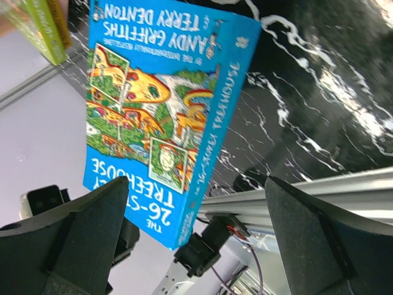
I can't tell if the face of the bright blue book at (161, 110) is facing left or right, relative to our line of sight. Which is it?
left
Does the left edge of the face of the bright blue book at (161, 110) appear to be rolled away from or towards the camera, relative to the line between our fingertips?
away
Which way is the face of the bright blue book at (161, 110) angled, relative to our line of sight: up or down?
down
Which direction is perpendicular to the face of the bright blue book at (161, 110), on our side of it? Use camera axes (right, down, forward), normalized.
(-0.53, 0.24, -0.81)
